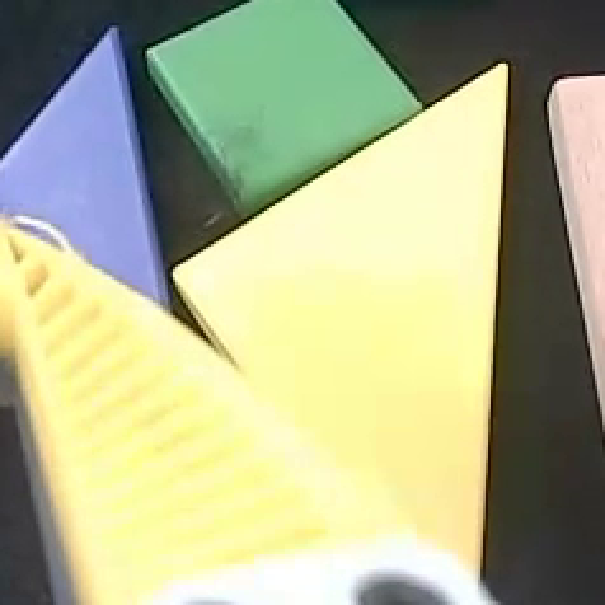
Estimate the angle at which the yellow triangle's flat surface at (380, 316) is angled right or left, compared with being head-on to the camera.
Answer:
Right by 6°
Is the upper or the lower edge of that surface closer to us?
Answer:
Lower
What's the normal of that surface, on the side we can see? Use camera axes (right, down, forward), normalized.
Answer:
x=0.05, y=-0.36, z=-0.93
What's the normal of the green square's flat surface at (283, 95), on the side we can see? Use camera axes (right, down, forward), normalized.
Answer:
x=0.05, y=-0.35, z=-0.94
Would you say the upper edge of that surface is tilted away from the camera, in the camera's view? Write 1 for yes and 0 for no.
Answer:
1
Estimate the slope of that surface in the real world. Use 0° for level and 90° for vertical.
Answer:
1°
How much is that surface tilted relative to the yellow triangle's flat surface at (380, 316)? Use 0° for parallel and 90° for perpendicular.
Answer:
0°
